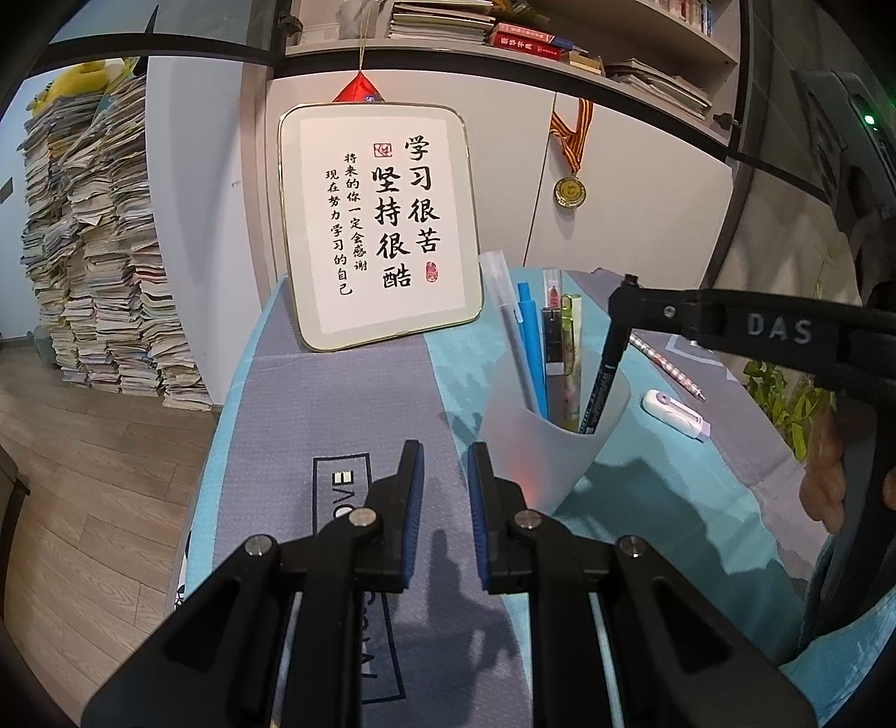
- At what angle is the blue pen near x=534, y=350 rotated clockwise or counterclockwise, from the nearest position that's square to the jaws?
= 11° CCW
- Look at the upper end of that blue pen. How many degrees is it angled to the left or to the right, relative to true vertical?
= 29° left
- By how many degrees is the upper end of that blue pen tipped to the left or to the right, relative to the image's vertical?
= 9° left
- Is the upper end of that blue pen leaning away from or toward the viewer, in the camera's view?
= toward
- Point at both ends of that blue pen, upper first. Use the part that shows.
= x=522, y=282 and x=543, y=418
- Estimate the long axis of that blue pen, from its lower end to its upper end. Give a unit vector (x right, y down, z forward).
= (-0.18, -0.97, -0.13)
